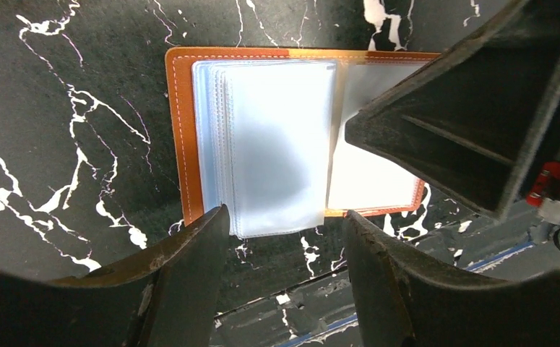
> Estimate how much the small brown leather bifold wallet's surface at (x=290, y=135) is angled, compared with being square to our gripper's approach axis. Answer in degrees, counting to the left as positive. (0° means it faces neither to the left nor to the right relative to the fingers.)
-15
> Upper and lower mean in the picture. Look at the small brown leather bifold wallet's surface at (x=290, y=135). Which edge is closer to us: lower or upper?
The upper edge.
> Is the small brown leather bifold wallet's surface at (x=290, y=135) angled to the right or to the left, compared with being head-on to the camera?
To the right.
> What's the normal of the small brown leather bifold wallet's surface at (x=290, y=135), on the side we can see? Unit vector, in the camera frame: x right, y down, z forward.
[0.23, 0.51, -0.83]
